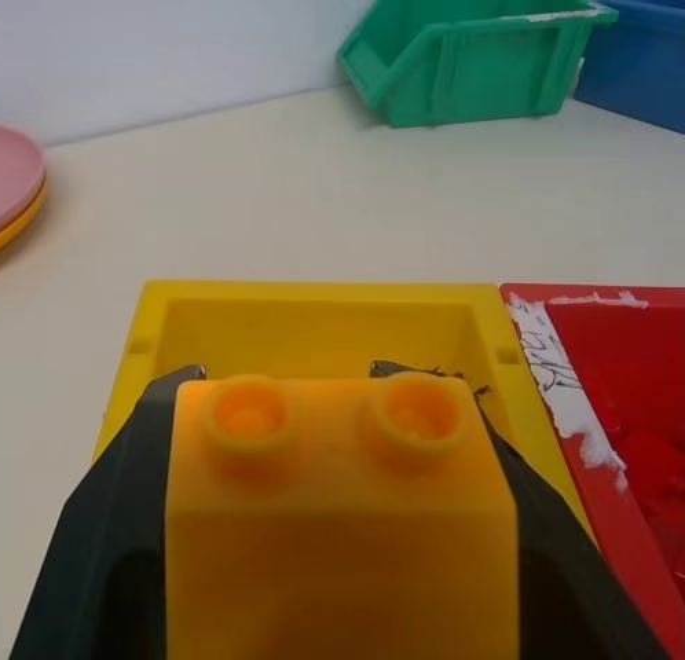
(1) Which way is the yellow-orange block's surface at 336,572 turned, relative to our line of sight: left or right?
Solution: Right.
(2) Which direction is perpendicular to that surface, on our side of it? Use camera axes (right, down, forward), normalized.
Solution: [0.17, 0.02, -0.99]
